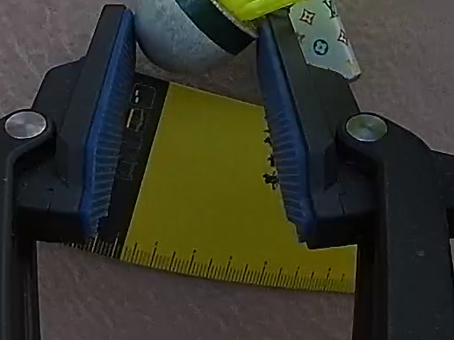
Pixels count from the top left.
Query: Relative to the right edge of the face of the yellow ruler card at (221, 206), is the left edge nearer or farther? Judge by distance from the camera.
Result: Nearer
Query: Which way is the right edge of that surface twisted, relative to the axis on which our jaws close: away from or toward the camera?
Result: Away
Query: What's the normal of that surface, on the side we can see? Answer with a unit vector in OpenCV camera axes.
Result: [0.30, 0.06, -0.95]
